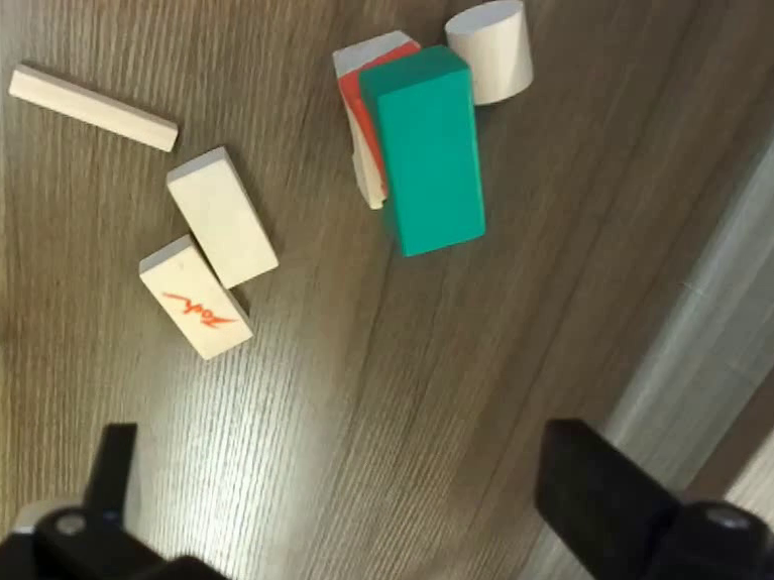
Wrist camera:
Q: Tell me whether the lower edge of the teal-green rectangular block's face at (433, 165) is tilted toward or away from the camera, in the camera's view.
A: away
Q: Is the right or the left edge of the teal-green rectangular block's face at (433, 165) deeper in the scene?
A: right
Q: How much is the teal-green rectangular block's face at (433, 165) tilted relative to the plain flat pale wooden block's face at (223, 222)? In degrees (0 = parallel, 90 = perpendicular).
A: 3 degrees
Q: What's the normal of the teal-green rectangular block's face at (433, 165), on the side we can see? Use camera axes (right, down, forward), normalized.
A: [0.24, 0.51, -0.83]
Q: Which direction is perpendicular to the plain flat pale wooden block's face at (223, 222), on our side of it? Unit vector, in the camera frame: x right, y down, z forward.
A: [0.29, 0.52, -0.80]
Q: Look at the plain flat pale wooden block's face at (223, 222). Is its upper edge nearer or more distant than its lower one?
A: nearer
